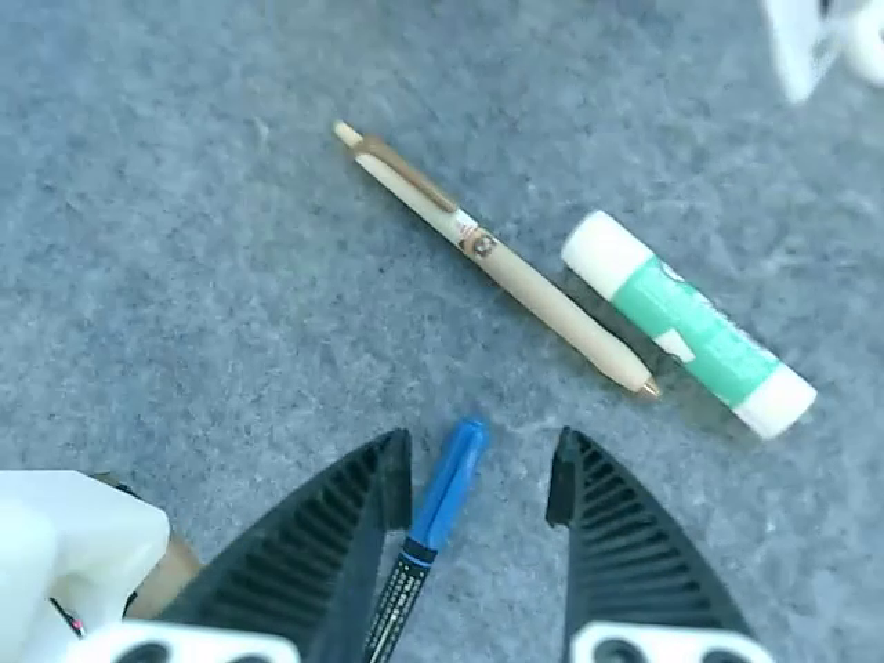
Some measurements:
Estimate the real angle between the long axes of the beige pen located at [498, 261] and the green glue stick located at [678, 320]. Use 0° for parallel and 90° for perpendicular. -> 6°
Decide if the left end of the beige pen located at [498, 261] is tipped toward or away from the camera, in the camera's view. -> away from the camera
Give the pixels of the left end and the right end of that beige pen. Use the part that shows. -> [336, 123] and [657, 396]
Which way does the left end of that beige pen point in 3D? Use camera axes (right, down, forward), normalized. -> [-0.72, -0.65, 0.23]
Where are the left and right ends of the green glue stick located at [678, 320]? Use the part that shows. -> [575, 229] and [793, 422]
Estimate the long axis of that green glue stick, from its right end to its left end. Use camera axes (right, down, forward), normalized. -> [-0.66, -0.69, 0.30]
